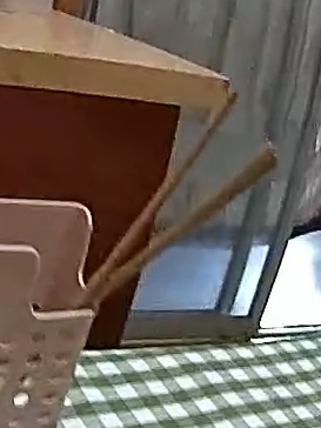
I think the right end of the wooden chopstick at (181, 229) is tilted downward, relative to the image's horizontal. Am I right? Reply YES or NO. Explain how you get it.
Ends: right (277, 151); left (81, 304)
Result: NO
